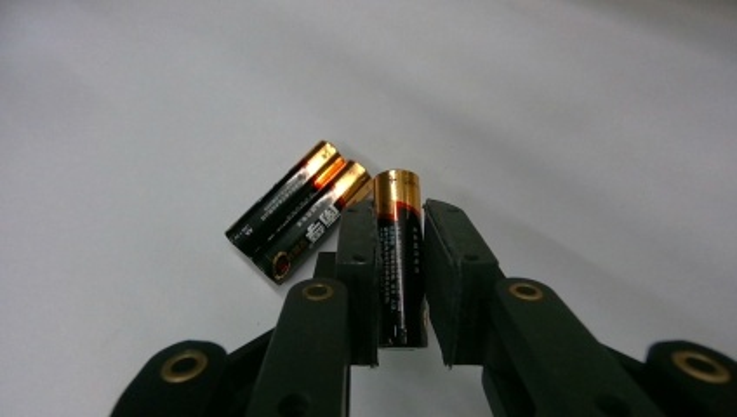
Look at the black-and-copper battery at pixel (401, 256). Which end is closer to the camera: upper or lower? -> Lower
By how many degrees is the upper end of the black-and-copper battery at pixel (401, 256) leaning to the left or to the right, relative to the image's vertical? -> 3 deg left
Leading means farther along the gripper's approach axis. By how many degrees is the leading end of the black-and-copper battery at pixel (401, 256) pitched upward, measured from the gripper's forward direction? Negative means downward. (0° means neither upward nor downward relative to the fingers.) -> 53
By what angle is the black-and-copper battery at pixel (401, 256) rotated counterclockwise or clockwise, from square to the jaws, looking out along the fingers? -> 2 deg CCW
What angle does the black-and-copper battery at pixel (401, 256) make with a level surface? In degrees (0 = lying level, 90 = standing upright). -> 7 deg
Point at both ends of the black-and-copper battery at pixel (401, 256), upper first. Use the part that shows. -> (396, 170) and (406, 347)
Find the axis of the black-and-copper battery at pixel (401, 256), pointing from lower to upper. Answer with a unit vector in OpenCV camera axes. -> x=-0.03, y=-0.95, z=0.32
